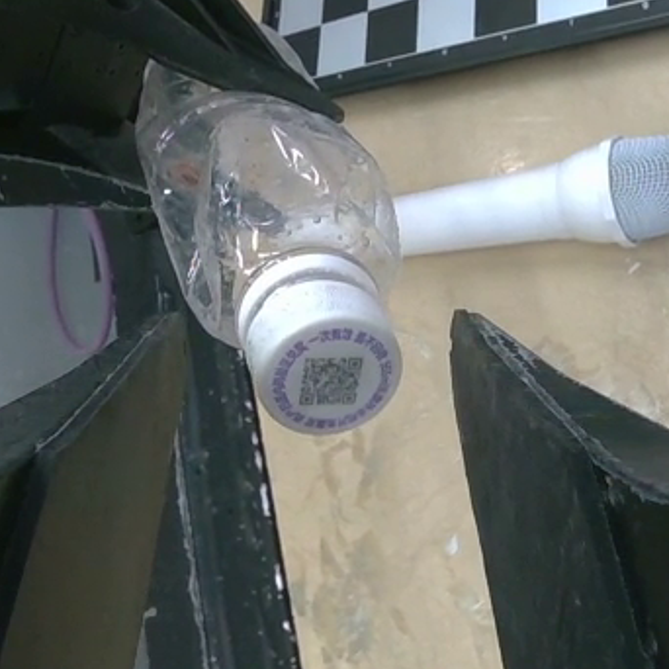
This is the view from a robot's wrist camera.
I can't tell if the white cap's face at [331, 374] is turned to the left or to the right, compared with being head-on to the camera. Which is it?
To the right.
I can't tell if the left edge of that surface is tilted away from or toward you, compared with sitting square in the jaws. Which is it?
Toward me.
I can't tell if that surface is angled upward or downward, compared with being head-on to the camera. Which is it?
Downward.
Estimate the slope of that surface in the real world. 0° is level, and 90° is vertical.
61°.
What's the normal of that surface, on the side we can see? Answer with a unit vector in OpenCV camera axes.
(0.22, 0.52, -0.83)
